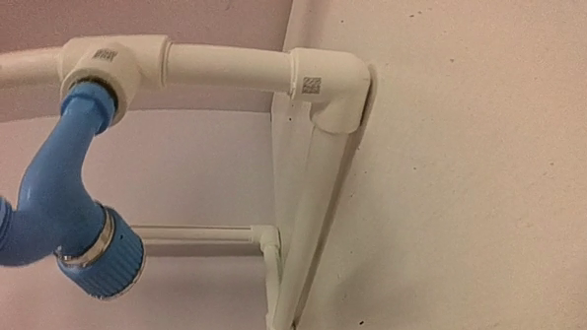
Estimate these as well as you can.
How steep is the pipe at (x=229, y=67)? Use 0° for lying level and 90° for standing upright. 82°
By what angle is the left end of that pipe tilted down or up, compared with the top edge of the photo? up by 4°
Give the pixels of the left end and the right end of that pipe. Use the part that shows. (x=165, y=64) and (x=293, y=73)
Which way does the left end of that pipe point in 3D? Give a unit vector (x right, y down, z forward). (-0.95, -0.03, -0.31)
